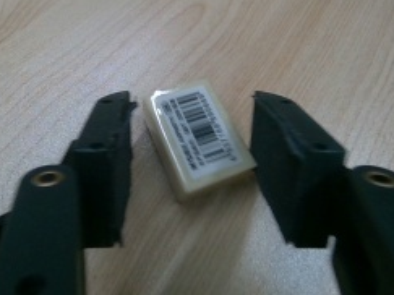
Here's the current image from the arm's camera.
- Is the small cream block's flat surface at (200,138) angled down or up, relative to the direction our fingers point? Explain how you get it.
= Normal (right, down, forward): (0.17, -0.32, -0.93)
Fingers: (-0.10, -0.42, 0.90)
Result: Up
